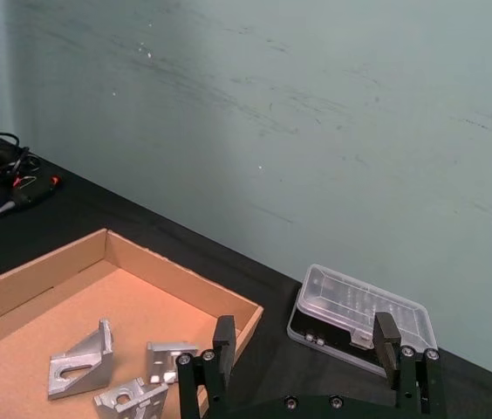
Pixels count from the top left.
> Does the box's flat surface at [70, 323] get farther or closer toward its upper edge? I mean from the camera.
farther
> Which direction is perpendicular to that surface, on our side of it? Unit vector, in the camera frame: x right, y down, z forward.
(0.27, -0.86, -0.43)
